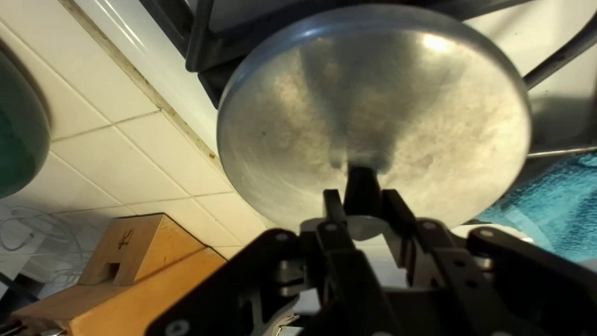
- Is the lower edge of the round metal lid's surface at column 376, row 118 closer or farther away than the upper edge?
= farther away
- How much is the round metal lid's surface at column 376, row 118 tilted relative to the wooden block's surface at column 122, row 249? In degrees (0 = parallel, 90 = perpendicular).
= 85 degrees
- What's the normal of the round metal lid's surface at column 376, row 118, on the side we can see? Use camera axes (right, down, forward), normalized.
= x=-0.12, y=0.72, z=-0.68
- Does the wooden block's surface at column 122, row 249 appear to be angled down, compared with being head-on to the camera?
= no
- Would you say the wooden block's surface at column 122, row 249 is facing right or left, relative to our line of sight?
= left
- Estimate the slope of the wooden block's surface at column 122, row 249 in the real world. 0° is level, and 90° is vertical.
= 87 degrees
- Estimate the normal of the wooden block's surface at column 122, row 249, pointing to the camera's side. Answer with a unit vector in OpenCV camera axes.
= x=-0.45, y=-0.59, z=-0.68
